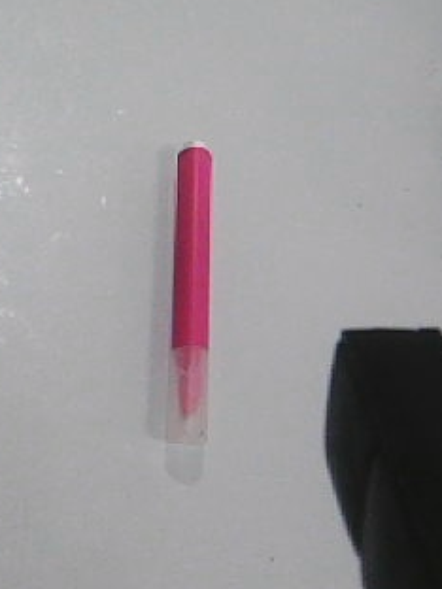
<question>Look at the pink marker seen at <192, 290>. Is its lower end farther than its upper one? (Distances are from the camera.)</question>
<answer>No</answer>
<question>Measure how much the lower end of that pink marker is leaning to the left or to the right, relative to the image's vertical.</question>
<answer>Left by 1 degree</answer>
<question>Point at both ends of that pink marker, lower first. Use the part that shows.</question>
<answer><189, 443> and <195, 144></answer>
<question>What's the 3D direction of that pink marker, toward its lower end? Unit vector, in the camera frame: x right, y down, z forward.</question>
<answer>(-0.01, 0.93, -0.36)</answer>
